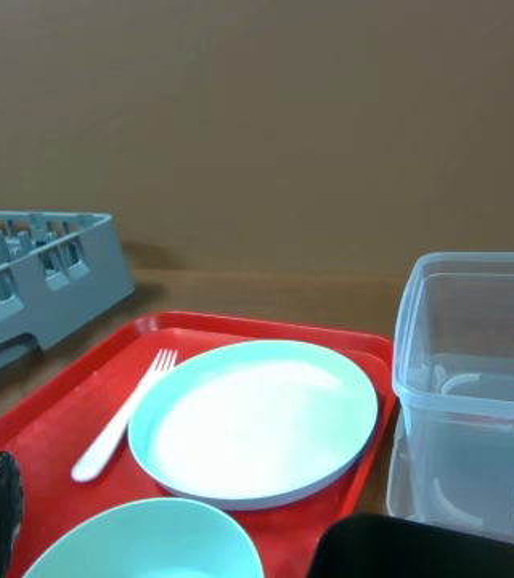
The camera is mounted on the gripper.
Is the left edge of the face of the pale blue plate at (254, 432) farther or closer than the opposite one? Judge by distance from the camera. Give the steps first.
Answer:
Normal (right, down, forward): (-0.14, -0.90, -0.42)
Result: farther
